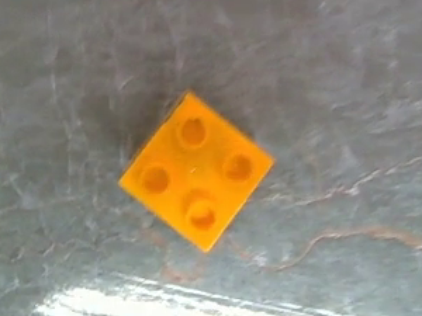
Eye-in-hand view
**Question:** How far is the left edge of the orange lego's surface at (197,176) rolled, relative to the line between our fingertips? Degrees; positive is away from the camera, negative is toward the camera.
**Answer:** -6

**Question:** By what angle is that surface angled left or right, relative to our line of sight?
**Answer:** 1° right

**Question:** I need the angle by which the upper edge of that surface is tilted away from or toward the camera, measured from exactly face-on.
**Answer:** 11° toward the camera

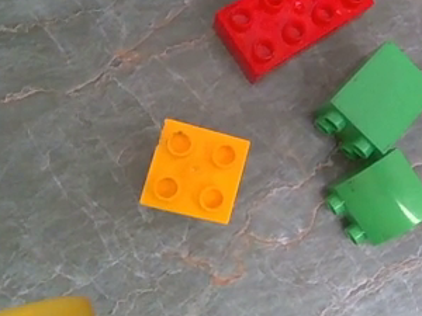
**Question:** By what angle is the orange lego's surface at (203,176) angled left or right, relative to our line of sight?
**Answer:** 1° right

